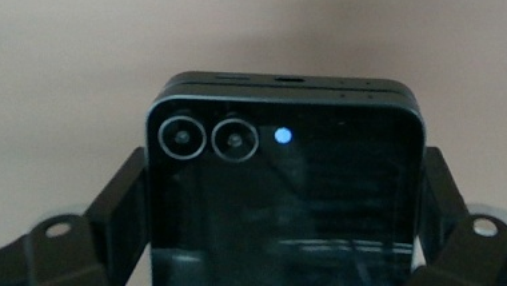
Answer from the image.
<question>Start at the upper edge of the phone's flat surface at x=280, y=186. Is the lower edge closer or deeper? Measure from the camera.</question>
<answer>Deeper.</answer>
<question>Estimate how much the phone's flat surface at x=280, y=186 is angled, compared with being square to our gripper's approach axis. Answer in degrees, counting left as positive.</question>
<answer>0</answer>
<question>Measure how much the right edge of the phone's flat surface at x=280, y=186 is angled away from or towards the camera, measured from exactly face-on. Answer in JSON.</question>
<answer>{"direction": "towards", "degrees": 4}</answer>
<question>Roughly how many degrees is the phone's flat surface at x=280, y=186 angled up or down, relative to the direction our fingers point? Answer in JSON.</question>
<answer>{"direction": "down", "degrees": 4}</answer>
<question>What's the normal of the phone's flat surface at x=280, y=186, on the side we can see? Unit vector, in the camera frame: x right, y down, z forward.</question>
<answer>(-0.11, 0.46, -0.88)</answer>
